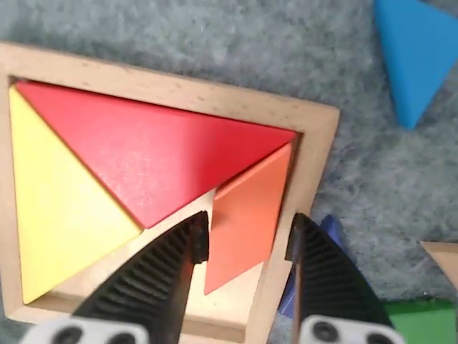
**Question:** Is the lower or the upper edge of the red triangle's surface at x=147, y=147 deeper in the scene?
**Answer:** the lower edge

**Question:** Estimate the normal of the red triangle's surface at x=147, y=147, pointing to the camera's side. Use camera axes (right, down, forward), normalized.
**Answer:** (-0.04, 0.38, -0.92)

